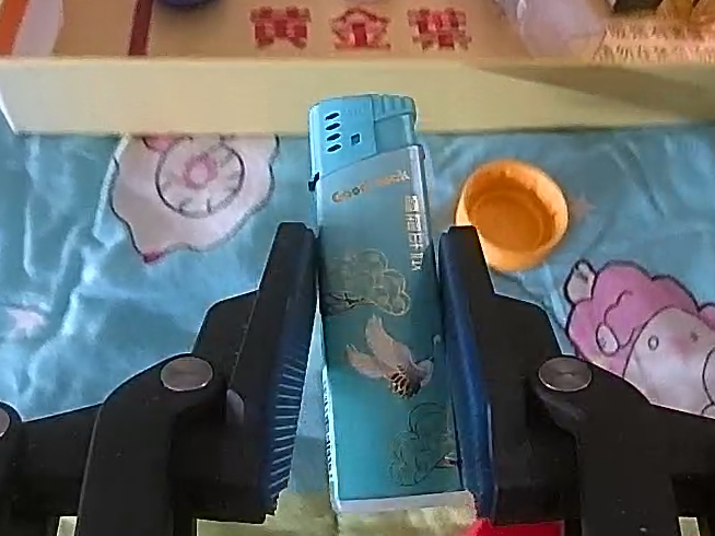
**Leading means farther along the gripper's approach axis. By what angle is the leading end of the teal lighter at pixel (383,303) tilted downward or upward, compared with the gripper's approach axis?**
43 deg upward

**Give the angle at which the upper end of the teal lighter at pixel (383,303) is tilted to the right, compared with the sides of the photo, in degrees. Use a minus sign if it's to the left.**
-5

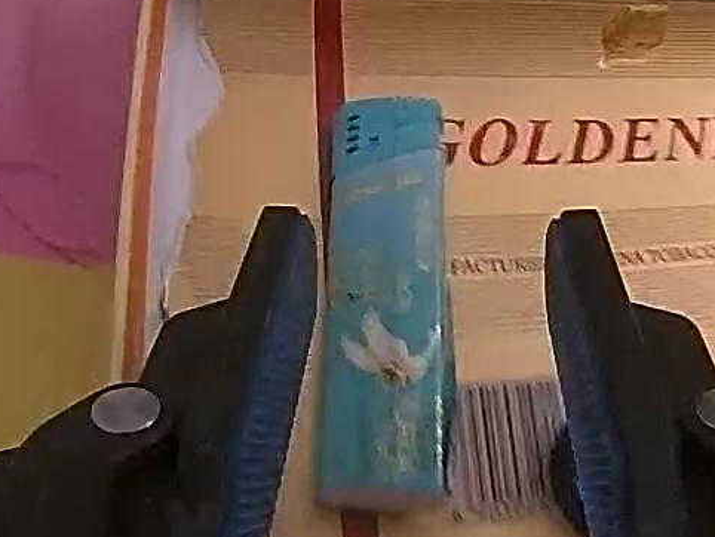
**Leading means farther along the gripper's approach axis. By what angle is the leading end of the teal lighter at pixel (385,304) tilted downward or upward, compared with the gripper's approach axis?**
32 deg upward

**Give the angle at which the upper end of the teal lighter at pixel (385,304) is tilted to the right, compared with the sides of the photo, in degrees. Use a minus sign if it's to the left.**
0

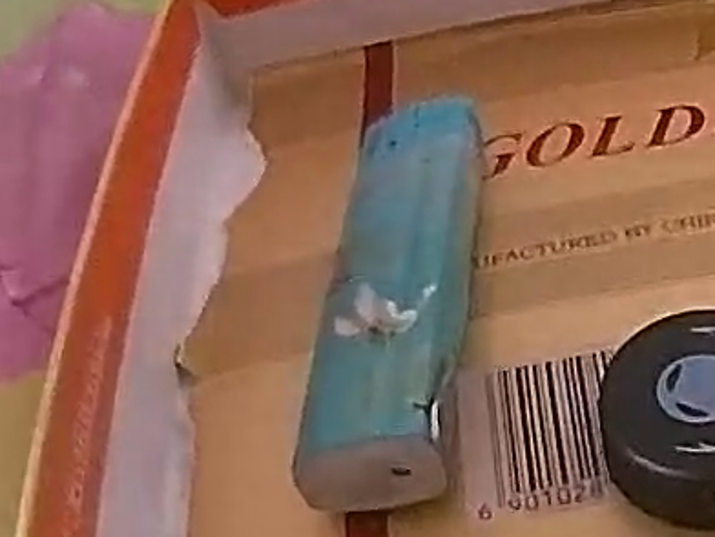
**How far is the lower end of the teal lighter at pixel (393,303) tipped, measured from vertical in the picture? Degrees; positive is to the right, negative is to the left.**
-9

